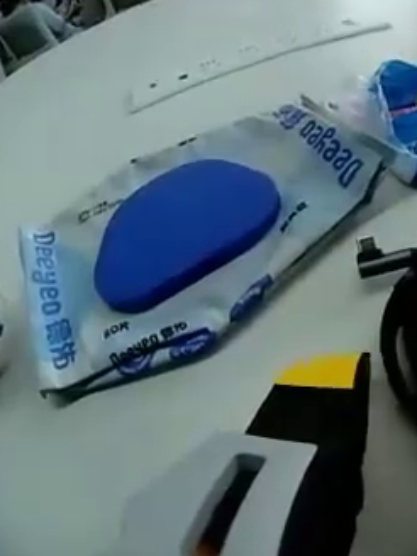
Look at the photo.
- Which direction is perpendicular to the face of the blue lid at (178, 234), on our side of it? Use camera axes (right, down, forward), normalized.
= [-0.34, -0.48, -0.81]
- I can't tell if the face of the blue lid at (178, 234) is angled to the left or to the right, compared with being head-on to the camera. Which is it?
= left
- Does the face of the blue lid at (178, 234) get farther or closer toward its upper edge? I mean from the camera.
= farther
